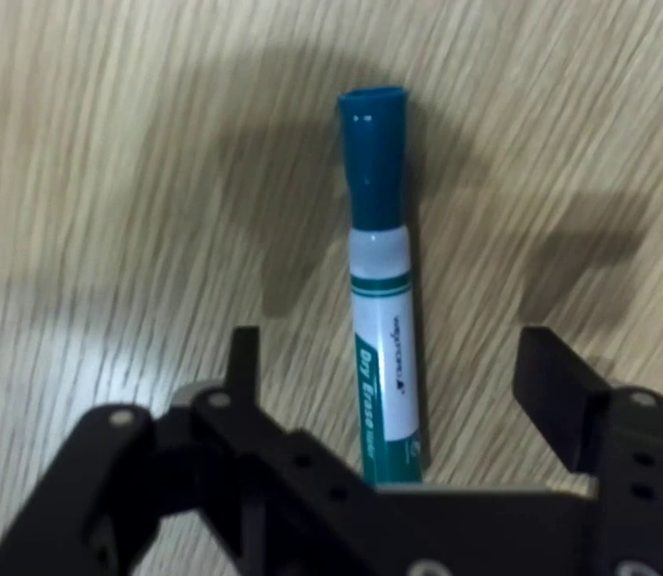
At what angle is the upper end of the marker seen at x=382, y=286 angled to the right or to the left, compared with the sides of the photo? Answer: 4 degrees left
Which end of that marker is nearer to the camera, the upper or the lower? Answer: upper
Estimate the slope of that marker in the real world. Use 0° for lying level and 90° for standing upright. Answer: 5 degrees
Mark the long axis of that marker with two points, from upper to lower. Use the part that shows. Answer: x=370, y=87 and x=394, y=485
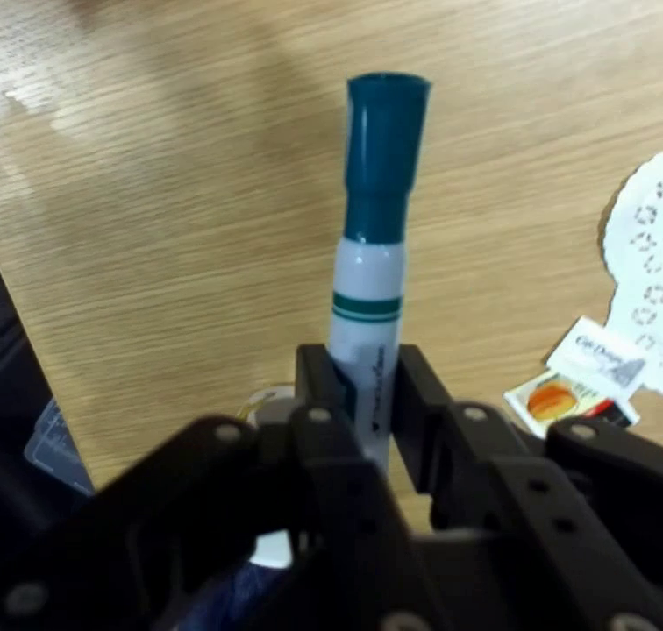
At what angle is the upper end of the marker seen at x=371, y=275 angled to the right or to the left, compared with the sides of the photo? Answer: 3 degrees right
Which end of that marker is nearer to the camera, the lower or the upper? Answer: upper
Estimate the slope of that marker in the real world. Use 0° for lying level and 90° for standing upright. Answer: 1 degree
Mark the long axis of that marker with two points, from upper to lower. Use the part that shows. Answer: x=383, y=73 and x=360, y=468
